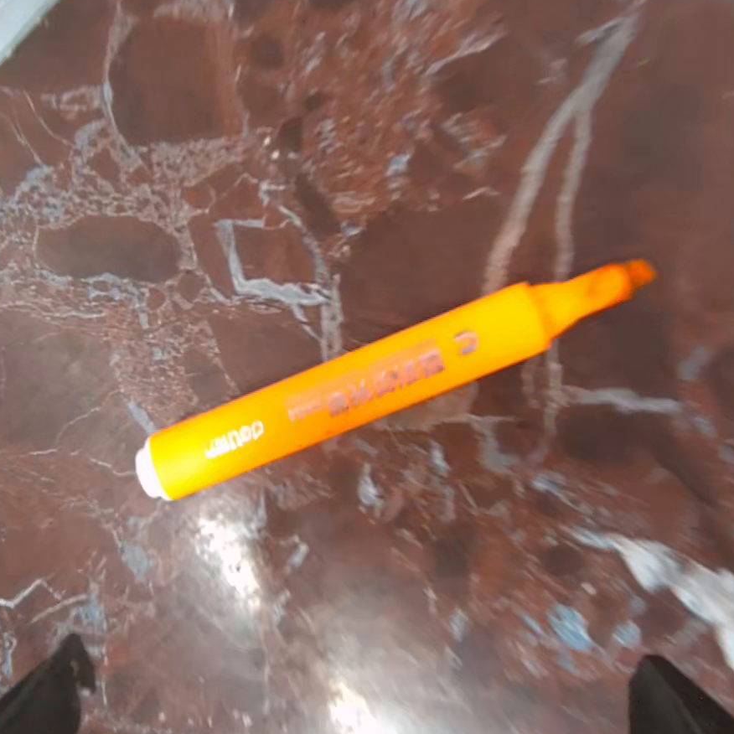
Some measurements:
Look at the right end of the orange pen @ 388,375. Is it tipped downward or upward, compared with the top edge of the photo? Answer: Upward.
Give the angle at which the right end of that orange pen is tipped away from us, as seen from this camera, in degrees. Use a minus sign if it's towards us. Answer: -3
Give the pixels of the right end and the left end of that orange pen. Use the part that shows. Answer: 650,262 and 139,483
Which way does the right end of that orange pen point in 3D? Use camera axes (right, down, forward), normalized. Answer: [0.92, -0.38, -0.07]
